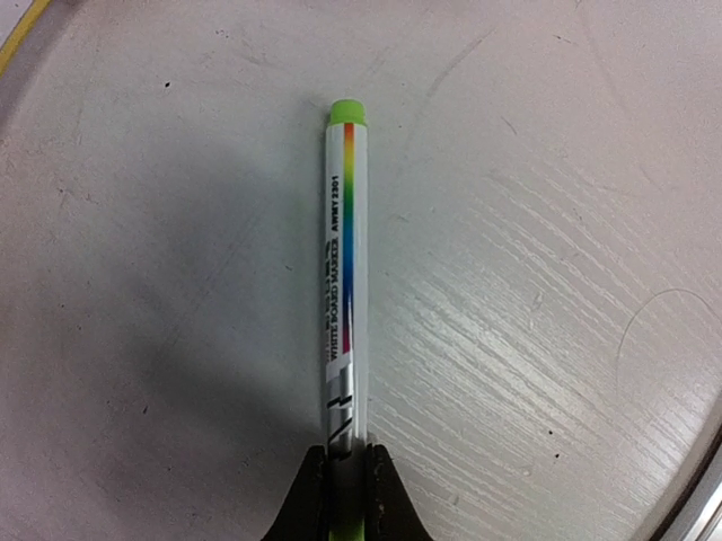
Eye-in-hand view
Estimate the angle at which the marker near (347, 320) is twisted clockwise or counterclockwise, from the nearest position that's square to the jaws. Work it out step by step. Ends: upper (346, 99); lower (349, 540)
Axis, lower to upper (right, down, forward): [-0.01, -0.99, 0.10]
Fingers: [-0.02, -0.45, 0.90]
Result: 0°
